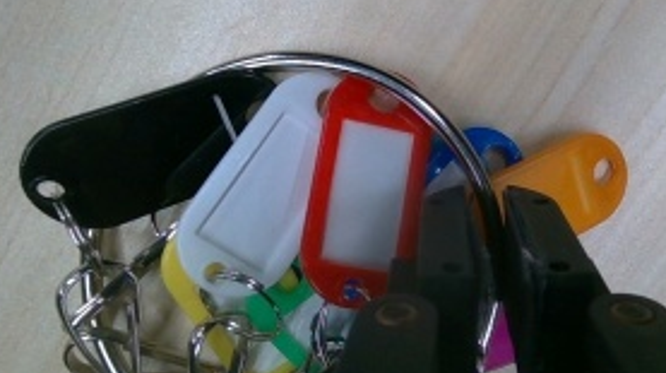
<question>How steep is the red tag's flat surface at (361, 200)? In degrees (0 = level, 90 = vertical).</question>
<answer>9 deg</answer>
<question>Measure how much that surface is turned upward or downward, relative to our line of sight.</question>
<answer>6 deg downward</answer>
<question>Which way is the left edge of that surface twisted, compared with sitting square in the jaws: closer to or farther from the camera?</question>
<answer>closer to the camera</answer>
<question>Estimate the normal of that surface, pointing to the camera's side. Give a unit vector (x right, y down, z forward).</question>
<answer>(-0.02, 0.07, -1.00)</answer>
